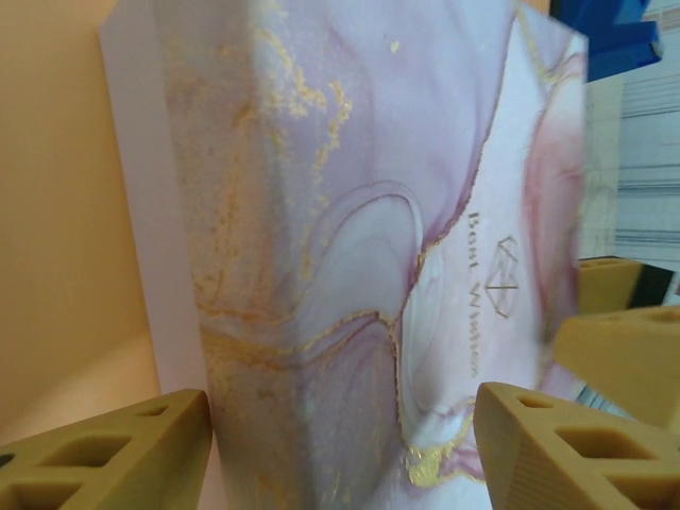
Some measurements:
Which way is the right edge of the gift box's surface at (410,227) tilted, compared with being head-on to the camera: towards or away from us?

Away from us.

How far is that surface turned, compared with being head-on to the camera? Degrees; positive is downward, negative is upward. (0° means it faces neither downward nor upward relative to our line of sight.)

5

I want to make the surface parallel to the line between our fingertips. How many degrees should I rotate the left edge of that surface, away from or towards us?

Turn it away from us by 45°.

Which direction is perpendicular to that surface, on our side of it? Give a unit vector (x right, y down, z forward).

[0.71, 0.09, -0.70]

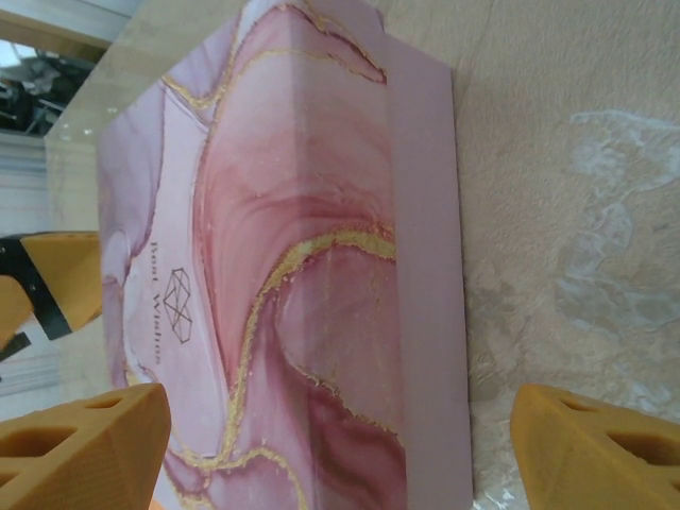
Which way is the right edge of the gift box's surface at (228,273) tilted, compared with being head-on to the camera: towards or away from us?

Towards us.

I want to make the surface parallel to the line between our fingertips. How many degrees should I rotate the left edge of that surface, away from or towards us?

Turn it towards us by 44°.

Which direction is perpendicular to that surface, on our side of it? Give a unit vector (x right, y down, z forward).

[-0.70, 0.03, -0.71]

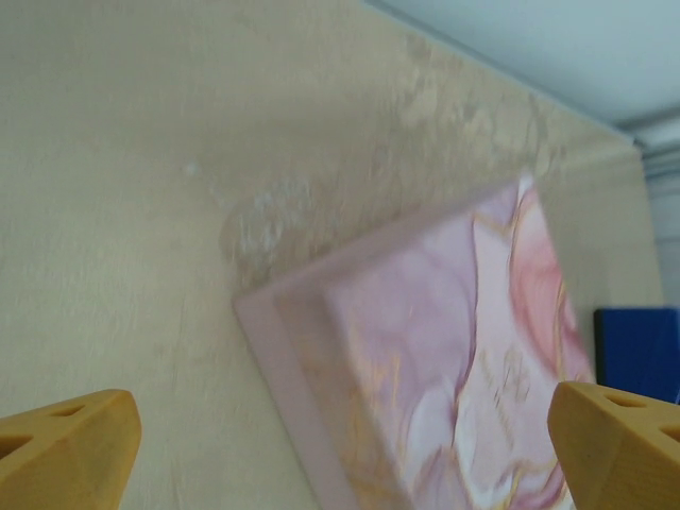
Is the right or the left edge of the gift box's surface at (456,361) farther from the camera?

The right edge.

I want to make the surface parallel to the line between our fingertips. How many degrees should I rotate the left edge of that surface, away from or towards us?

Turn it away from us by 39°.

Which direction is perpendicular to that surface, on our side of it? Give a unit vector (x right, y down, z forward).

[0.63, -0.12, -0.77]

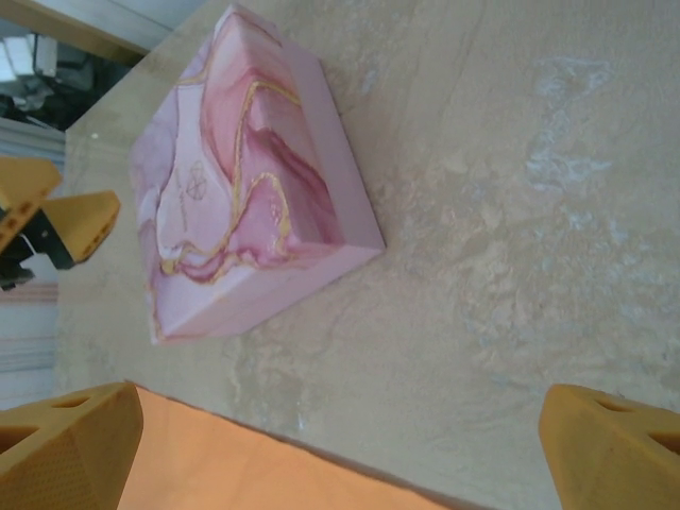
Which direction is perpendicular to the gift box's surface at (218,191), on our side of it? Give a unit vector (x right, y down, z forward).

[-0.67, -0.07, -0.74]

